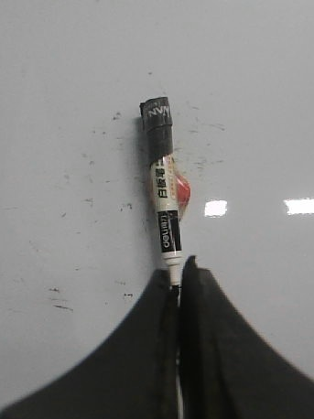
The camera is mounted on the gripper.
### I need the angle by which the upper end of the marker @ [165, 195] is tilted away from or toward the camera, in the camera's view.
Away from the camera by 5 degrees

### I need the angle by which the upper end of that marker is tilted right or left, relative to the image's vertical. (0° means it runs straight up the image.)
Left by 6 degrees

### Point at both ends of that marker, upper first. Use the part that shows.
[155, 97] and [175, 291]

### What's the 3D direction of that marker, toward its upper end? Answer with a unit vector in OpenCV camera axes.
x=-0.10, y=-0.99, z=0.05

